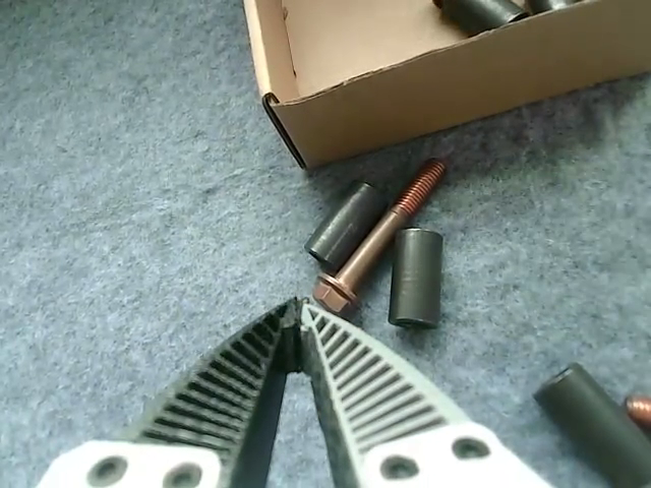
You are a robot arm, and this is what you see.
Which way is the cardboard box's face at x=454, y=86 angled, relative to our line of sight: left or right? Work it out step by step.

Normal (right, down, forward): (0.18, 0.92, -0.36)
Result: Right.

